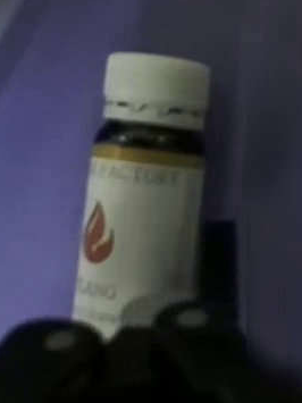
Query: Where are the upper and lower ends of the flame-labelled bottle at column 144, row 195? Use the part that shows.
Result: column 160, row 55 and column 127, row 338
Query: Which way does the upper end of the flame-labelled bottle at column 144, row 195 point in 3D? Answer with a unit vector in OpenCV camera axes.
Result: x=0.11, y=-0.99, z=0.08
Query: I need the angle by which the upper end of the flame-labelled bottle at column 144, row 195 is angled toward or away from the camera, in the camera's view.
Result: 5 degrees away from the camera
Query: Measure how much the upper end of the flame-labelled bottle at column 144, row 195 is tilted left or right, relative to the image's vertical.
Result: 7 degrees right
